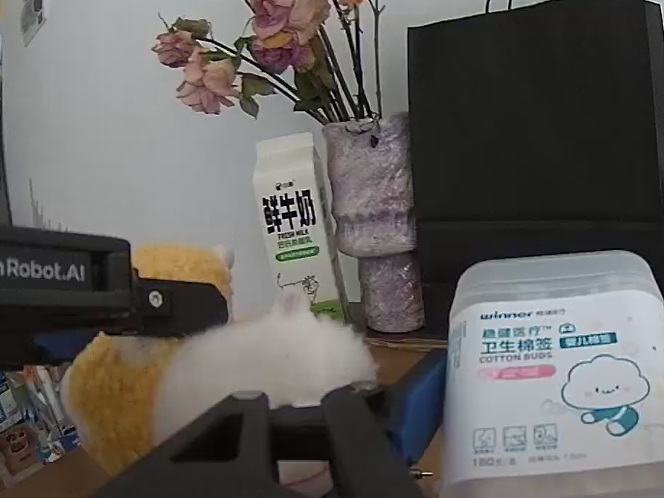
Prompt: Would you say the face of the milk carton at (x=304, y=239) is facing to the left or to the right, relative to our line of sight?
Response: To the left.

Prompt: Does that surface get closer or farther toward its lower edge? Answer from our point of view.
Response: Farther.

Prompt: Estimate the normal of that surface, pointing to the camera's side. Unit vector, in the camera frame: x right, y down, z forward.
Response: x=-0.11, y=0.19, z=-0.98

